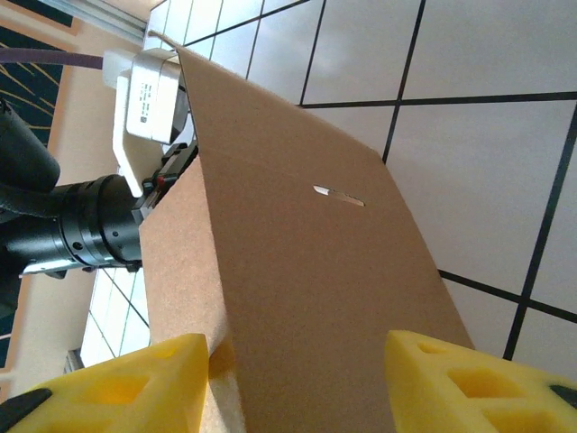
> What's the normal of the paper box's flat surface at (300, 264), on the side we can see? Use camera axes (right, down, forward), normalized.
[0.62, -0.54, -0.57]
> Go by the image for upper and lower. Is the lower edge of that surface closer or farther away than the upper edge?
closer
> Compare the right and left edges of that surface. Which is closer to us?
left
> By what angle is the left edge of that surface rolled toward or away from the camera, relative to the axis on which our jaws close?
toward by 40 degrees
